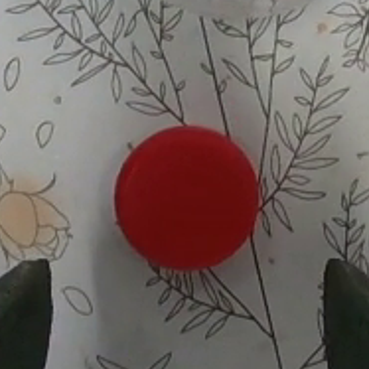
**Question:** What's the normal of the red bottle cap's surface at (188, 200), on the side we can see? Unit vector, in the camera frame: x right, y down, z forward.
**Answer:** [-0.05, 0.07, -1.00]

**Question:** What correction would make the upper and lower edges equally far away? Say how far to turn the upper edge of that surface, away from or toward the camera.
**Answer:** turn it away from the camera by 5°

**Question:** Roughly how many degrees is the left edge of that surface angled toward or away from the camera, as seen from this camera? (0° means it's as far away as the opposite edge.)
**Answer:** away from the camera by 3°

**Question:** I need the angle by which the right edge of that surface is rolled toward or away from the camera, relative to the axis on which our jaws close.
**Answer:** toward the camera by 2°

